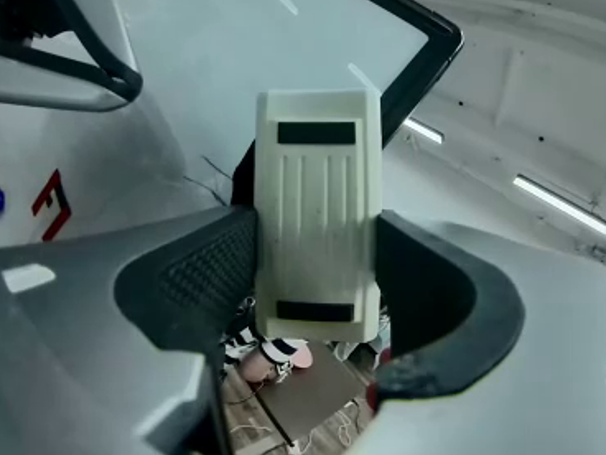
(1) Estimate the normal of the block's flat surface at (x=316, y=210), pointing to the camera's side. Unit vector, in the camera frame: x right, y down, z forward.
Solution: x=-0.15, y=0.29, z=-0.95
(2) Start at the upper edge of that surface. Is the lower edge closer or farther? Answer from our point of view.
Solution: farther
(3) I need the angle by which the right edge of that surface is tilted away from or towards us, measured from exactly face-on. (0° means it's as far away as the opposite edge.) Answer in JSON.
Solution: {"direction": "towards", "degrees": 6}
